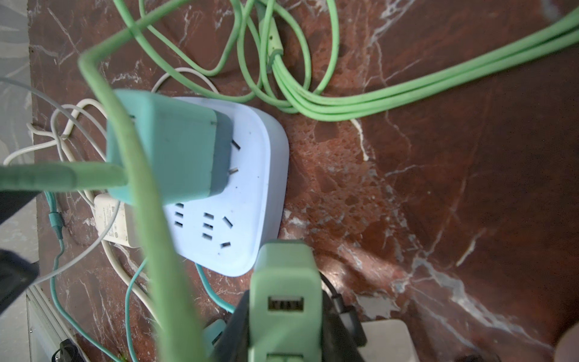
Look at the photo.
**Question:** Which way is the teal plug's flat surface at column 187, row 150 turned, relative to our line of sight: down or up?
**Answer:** down

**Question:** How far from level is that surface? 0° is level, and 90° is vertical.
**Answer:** 86°

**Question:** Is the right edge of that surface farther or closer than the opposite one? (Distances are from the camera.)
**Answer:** farther

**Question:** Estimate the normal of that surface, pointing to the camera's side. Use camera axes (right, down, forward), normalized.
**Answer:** (0.92, 0.21, -0.33)

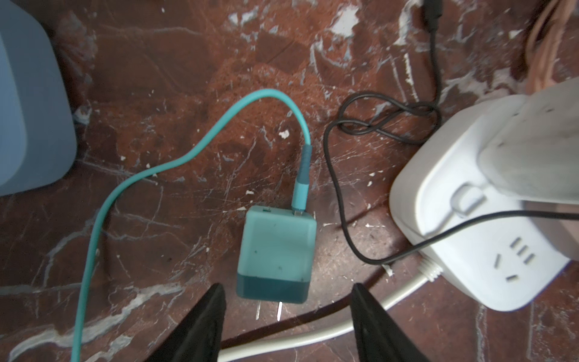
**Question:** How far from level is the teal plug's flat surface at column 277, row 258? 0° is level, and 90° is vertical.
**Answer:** 3°

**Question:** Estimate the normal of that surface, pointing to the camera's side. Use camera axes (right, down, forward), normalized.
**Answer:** (0.08, 0.00, -1.00)

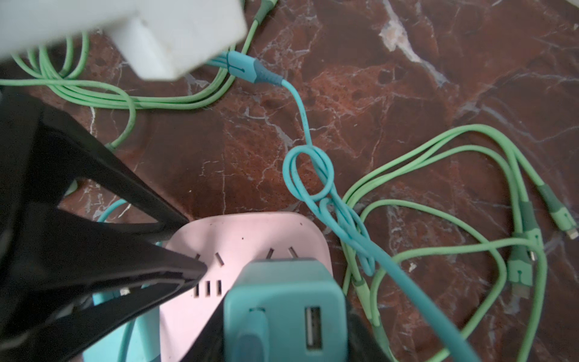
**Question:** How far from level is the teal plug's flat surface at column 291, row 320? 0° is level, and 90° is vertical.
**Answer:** 5°

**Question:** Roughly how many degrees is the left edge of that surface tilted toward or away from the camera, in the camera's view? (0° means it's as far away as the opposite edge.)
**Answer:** 3° toward

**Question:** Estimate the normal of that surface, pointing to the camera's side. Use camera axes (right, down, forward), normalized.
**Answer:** (0.04, -0.21, -0.98)

